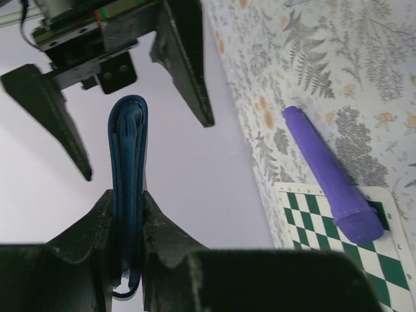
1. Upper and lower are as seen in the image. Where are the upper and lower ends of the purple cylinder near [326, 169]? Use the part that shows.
[288, 107] and [369, 241]
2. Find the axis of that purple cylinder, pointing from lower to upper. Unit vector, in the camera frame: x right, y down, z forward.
x=-0.22, y=-0.77, z=0.60
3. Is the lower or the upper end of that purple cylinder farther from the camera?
the upper end
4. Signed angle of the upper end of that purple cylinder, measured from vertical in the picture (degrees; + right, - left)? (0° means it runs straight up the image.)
-31
